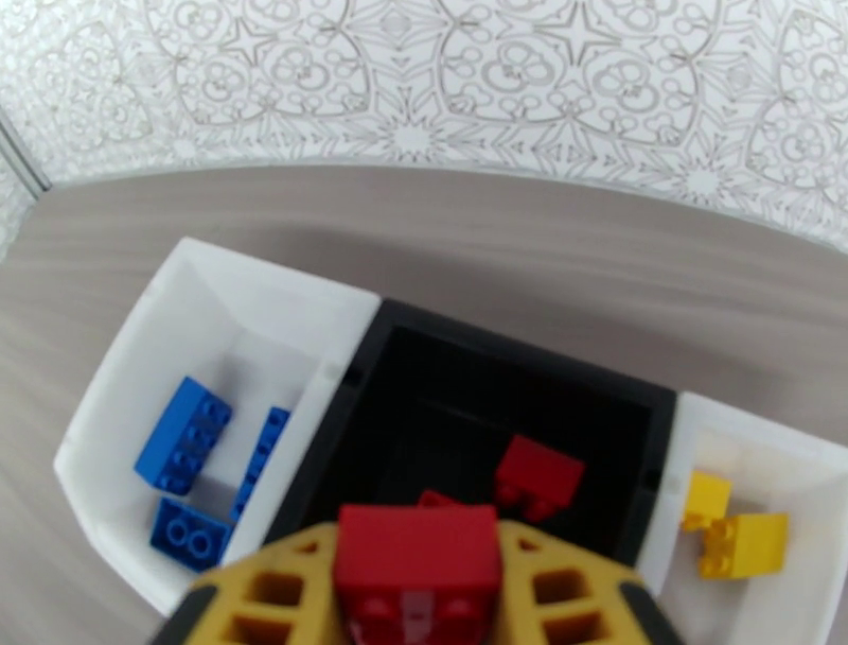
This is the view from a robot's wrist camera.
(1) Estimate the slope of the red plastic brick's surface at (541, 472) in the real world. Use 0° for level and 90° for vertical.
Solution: 6 degrees.
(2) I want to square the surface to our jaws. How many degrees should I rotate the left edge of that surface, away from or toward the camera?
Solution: Turn it 7 degrees toward the camera.
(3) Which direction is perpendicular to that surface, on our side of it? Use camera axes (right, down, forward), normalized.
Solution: (-0.11, -0.40, -0.91)
